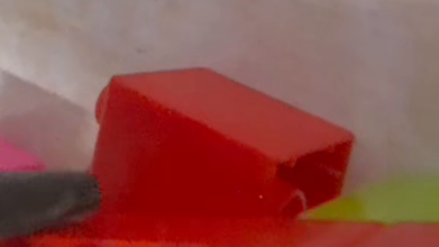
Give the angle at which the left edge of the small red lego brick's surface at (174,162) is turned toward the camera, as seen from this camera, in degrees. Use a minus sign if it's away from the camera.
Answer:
-36
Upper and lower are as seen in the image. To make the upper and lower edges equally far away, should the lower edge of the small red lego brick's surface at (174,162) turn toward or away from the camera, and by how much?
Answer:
Turn it 8 degrees toward the camera.
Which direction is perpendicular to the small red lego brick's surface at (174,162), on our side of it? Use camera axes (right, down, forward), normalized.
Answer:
x=-0.53, y=0.09, z=-0.84
